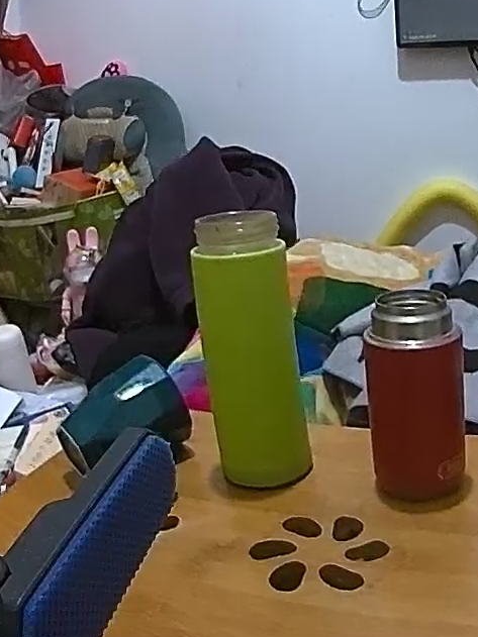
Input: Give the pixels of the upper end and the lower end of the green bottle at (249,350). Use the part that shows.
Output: (233,212) and (272,487)
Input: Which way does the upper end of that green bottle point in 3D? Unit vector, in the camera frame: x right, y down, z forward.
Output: x=-0.12, y=-0.96, z=-0.26
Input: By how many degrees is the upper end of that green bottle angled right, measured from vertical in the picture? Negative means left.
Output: -8
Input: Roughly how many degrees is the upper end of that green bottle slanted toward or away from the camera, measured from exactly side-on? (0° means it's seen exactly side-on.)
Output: 19 deg toward
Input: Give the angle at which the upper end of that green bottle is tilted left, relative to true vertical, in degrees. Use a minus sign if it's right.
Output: 1
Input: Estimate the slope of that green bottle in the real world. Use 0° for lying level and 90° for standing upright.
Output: 88 deg
